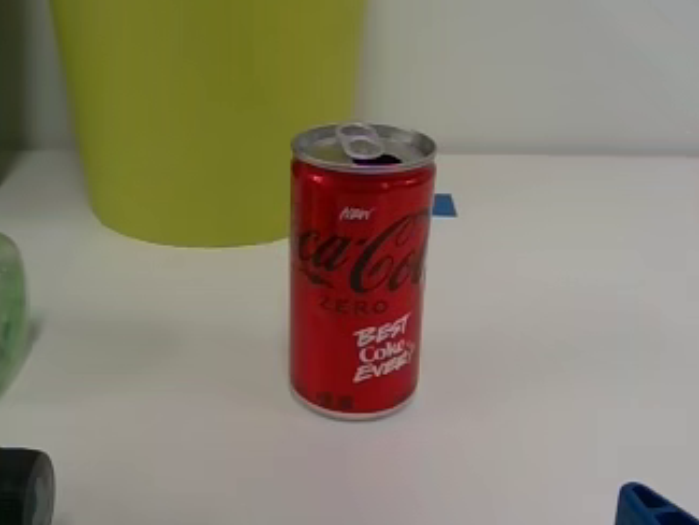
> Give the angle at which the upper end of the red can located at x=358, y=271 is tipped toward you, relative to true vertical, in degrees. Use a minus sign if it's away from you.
0
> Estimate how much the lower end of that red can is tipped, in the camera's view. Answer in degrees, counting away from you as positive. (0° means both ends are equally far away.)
27
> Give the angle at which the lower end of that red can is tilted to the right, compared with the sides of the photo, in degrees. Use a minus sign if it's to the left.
-4
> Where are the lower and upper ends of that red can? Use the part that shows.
x=348, y=417 and x=368, y=124
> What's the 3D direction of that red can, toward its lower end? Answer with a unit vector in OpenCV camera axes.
[-0.06, 0.90, 0.44]
